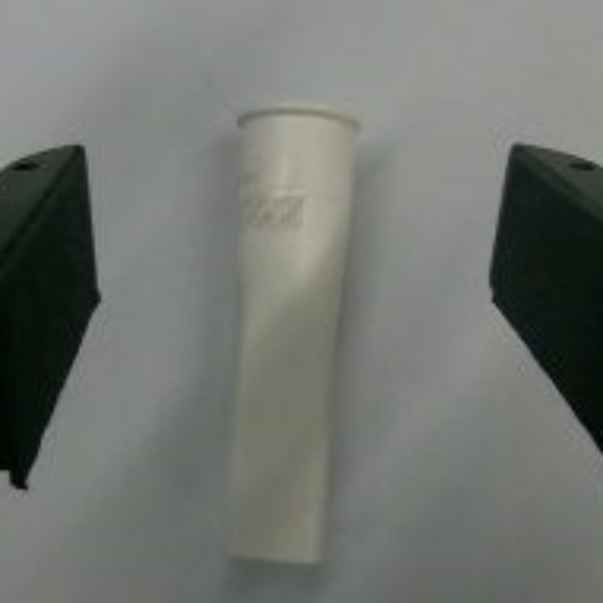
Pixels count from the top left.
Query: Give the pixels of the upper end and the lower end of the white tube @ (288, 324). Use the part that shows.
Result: (300, 106) and (275, 560)
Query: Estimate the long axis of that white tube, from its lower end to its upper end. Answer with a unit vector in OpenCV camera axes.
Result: [0.06, -1.00, 0.00]
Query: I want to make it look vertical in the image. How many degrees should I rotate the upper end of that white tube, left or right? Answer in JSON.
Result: {"turn": "left", "degrees": 3}
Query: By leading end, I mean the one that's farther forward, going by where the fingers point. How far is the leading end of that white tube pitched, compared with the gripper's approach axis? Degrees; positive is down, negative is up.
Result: -67
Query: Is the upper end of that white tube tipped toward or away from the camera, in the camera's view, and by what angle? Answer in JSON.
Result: {"direction": "toward", "degrees": 2}
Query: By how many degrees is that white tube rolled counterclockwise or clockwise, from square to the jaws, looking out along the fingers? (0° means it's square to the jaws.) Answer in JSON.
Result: {"direction": "clockwise", "degrees": 4}
